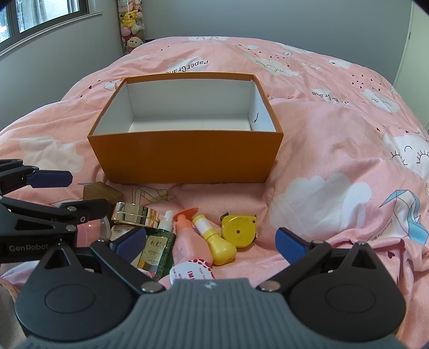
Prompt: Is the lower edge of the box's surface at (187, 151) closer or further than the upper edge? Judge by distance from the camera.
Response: further

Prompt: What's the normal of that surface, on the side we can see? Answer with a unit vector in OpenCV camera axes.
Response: x=0.01, y=0.77, z=-0.64

